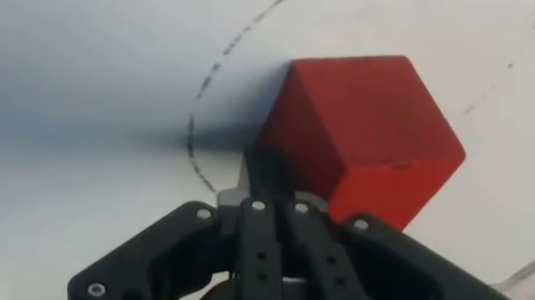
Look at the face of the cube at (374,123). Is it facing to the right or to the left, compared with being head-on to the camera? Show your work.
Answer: Normal (right, down, forward): [0.27, -0.70, -0.66]
Result: to the right
